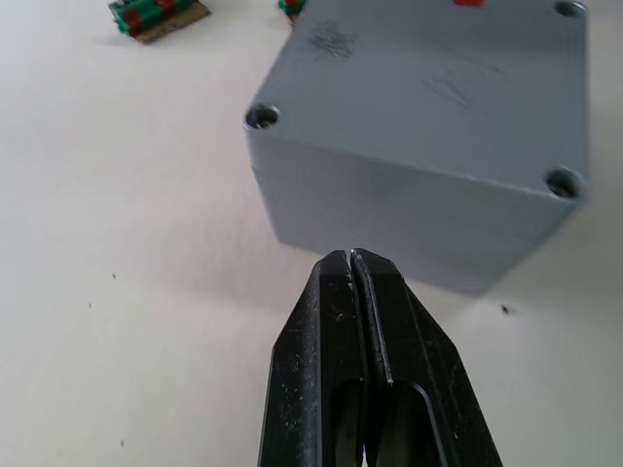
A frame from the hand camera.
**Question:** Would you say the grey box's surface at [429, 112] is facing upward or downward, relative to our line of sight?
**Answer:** Up.

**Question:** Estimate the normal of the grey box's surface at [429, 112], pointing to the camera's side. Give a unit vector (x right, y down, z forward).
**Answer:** x=-0.05, y=-0.48, z=-0.88

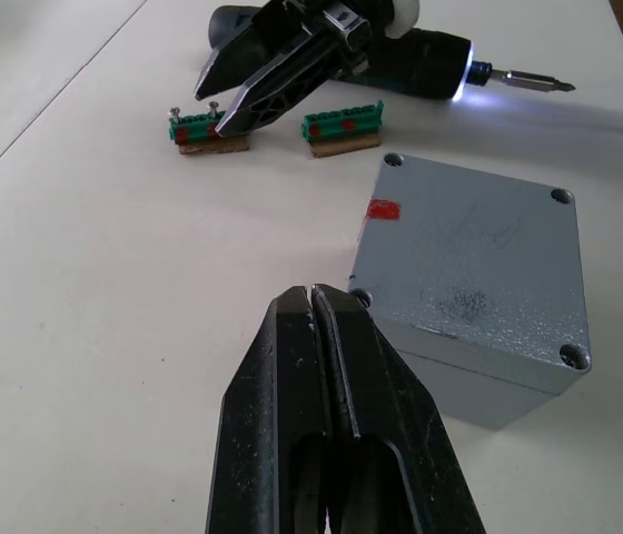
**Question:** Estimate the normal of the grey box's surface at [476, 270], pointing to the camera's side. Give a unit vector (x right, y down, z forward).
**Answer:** x=0.05, y=-0.60, z=-0.80

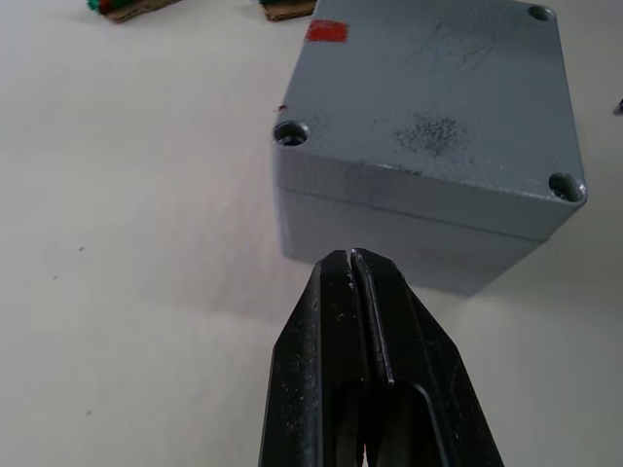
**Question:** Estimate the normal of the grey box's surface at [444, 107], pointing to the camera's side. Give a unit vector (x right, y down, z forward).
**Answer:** x=0.05, y=-0.50, z=-0.87

